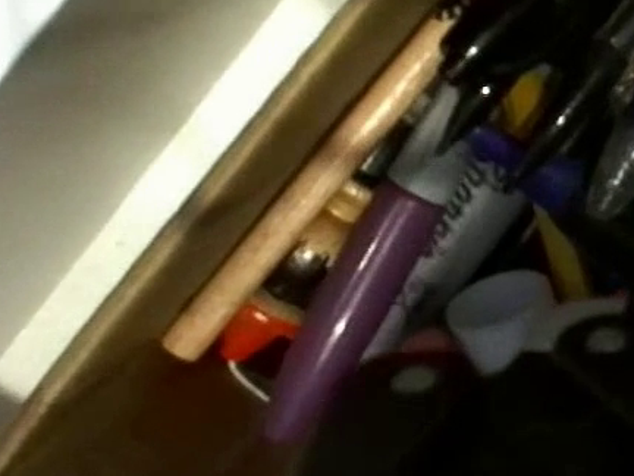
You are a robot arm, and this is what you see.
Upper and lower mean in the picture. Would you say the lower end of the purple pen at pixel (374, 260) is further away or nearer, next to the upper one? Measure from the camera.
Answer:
further away
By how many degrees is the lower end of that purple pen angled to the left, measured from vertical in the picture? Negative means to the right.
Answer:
28
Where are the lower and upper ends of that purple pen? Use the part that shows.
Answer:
(276, 442) and (464, 95)
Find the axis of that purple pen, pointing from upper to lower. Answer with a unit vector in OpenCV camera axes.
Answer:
(-0.41, 0.86, 0.32)
